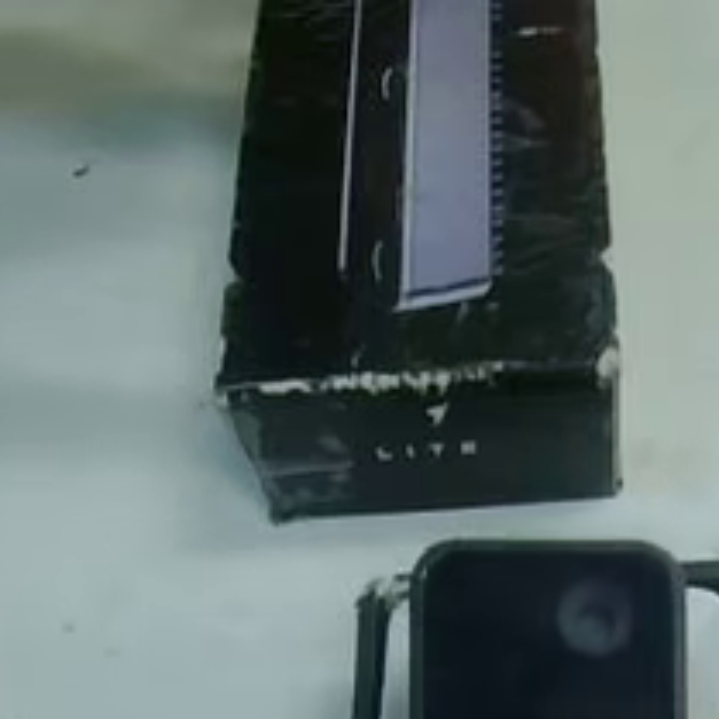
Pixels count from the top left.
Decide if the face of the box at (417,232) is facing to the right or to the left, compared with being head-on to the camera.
Left.
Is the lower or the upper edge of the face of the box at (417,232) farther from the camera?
Upper.
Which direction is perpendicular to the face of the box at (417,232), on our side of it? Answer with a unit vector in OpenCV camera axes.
[-0.19, -0.72, -0.67]
